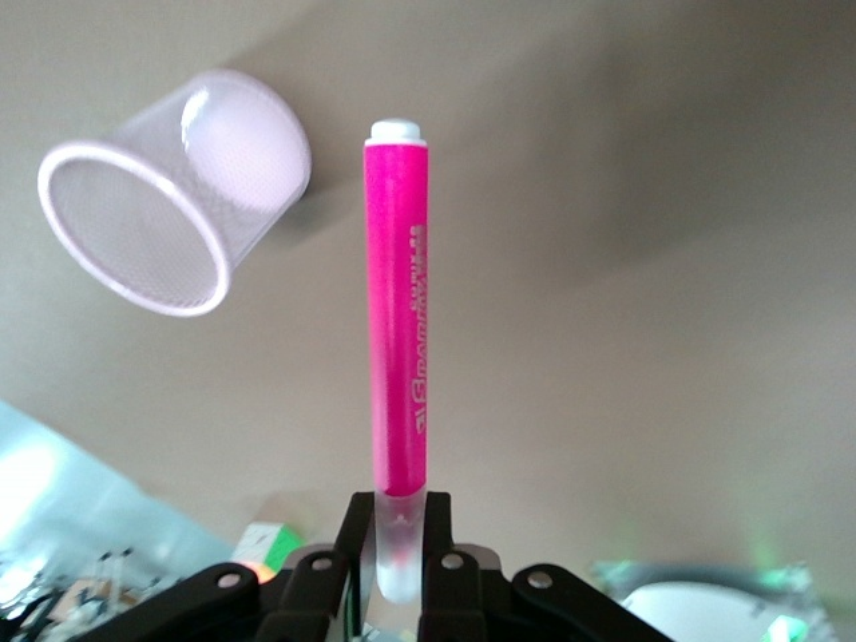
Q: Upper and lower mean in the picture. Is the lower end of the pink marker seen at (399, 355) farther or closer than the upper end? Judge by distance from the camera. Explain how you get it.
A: Ends: lower (402, 602); upper (396, 119)
Axis, upper to lower (right, down, forward): [-0.01, 0.95, 0.32]
Result: farther
